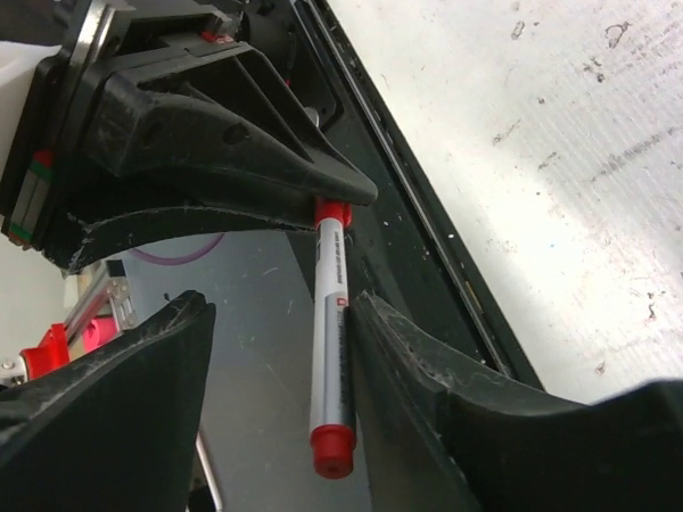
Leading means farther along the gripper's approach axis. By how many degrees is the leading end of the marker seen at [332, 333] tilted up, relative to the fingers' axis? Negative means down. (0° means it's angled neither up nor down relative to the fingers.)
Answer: -16
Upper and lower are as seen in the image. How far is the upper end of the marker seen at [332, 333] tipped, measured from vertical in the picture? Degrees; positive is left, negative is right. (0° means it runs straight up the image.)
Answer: 2
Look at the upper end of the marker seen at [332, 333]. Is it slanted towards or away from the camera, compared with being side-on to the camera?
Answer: away
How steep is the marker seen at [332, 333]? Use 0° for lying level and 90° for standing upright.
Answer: 36°
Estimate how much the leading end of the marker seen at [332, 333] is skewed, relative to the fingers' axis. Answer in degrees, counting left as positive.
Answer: -3
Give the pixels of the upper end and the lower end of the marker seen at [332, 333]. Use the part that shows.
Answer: [328, 200] and [336, 478]
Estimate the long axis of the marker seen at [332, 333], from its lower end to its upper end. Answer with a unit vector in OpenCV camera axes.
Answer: (-0.03, -0.58, 0.81)
